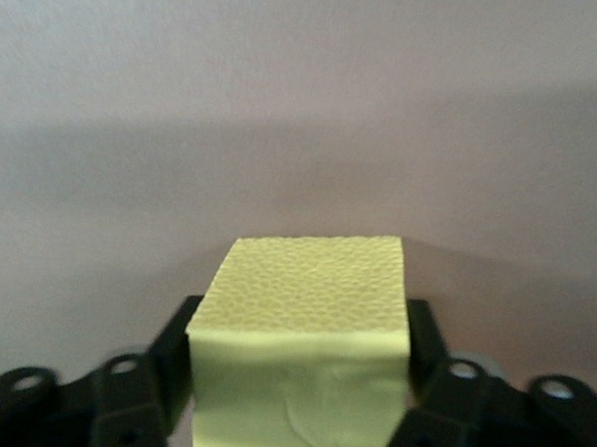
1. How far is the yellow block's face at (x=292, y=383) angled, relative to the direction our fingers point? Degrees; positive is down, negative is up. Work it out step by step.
Normal (right, down, forward): (-0.13, 0.28, -0.95)
Fingers: (0.08, -0.23, 0.97)
Result: 3
